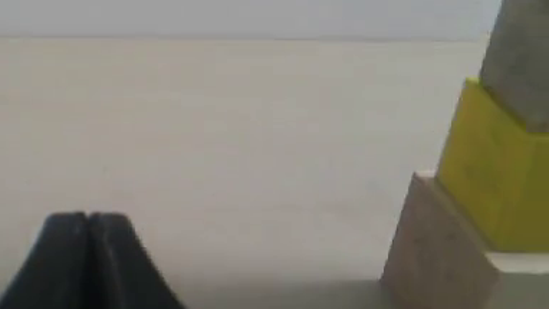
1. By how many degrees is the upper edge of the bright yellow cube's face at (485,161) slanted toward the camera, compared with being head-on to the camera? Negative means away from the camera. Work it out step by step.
Normal (right, down, forward): (-0.95, 0.03, -0.30)
Result: 4
